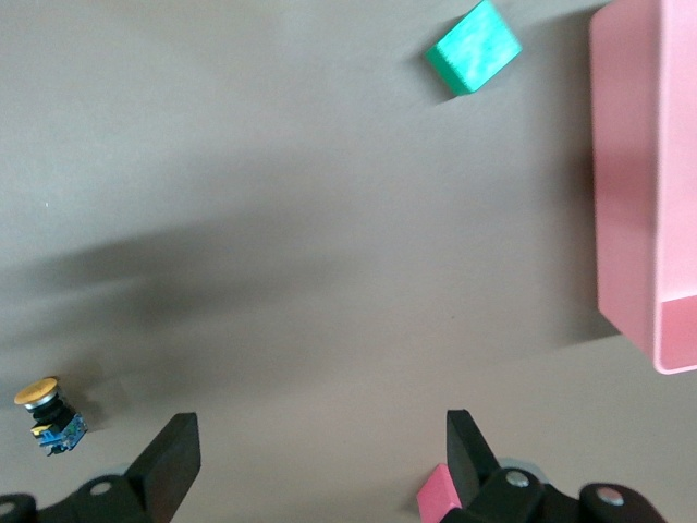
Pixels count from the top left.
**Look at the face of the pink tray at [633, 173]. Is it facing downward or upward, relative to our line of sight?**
downward

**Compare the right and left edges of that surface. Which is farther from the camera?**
the left edge

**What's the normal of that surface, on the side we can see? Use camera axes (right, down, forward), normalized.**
[-0.98, 0.19, 0.11]

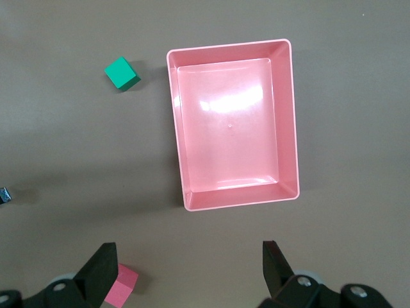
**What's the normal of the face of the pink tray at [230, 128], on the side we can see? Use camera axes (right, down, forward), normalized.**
[0.02, 0.14, -0.99]

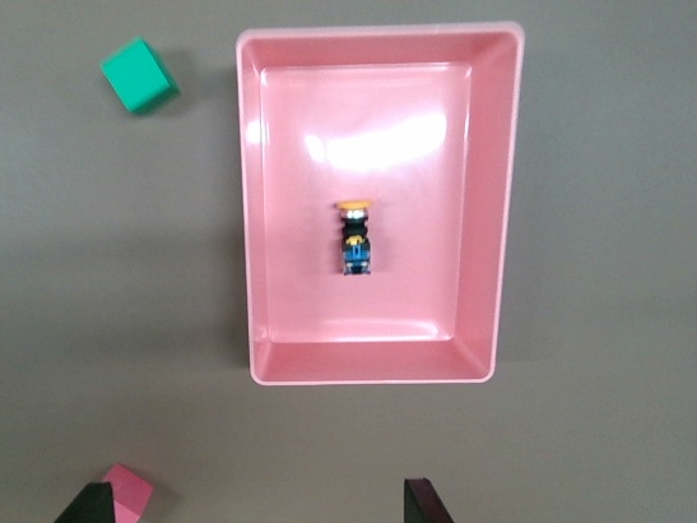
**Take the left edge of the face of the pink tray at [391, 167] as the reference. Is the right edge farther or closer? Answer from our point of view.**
farther

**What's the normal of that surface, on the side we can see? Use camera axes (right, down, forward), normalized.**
[0.08, 0.18, -0.98]

